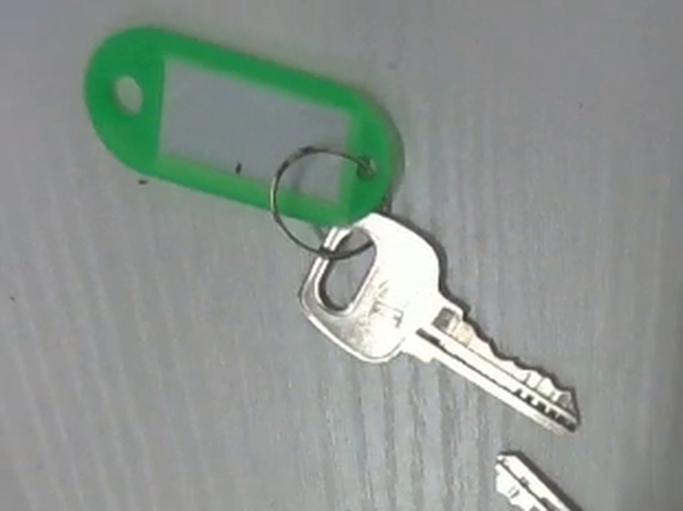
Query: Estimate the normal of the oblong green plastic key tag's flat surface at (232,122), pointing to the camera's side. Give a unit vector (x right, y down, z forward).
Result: [-0.38, 0.09, -0.92]
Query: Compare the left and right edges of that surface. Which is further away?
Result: the left edge
